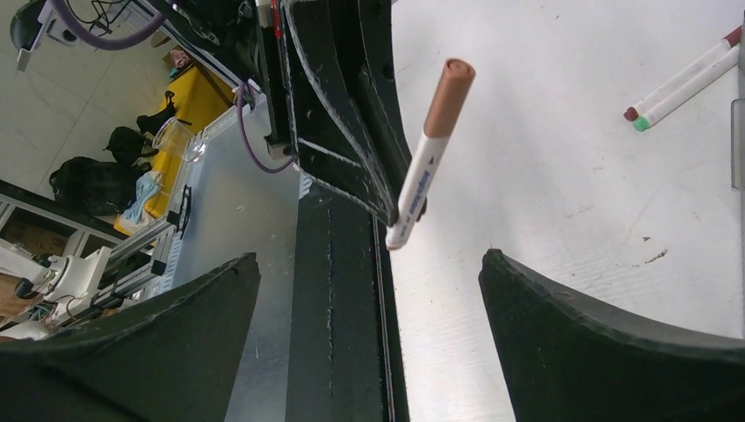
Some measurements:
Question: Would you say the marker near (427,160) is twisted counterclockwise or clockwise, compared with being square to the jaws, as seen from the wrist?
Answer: CW

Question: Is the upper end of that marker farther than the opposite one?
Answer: no

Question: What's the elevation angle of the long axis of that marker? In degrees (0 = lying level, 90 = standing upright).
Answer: 45 degrees

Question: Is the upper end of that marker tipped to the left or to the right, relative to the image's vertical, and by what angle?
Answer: 20 degrees right

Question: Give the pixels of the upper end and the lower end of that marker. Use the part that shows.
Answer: (462,60) and (394,251)

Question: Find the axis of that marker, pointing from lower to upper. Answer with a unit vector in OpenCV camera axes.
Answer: (0.17, -0.66, -0.74)

